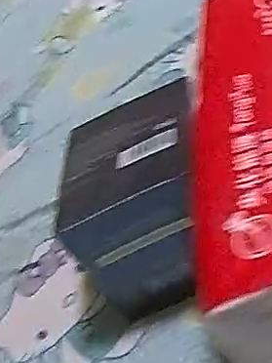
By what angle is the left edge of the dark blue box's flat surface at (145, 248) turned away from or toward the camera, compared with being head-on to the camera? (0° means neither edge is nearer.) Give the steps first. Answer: Normal (right, down, forward): x=-0.05, y=0.64, z=-0.76
Result: away by 1°
